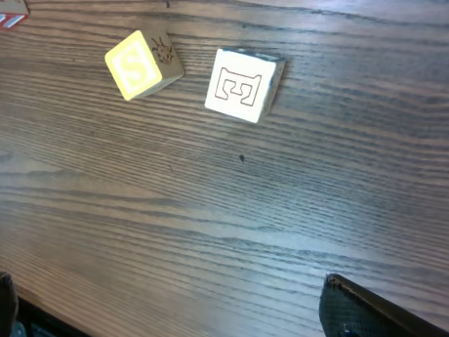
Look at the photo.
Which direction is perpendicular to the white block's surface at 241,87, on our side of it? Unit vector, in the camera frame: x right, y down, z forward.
x=-0.31, y=0.32, z=-0.89
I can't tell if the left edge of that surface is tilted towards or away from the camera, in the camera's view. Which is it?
Away from the camera.
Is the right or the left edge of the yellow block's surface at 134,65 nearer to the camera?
The right edge.
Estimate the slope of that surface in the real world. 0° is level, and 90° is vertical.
1 degree.
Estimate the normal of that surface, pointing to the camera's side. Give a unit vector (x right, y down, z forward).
x=-0.31, y=0.33, z=-0.89
